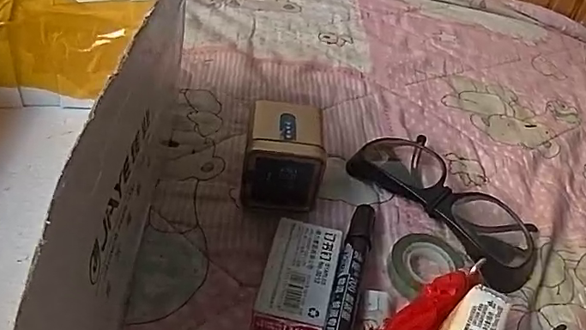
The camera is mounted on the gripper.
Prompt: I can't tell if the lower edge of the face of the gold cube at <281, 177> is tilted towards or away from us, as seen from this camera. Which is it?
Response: Away.

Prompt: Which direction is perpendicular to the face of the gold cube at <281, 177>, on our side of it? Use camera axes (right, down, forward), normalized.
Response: [-0.01, 0.63, -0.77]

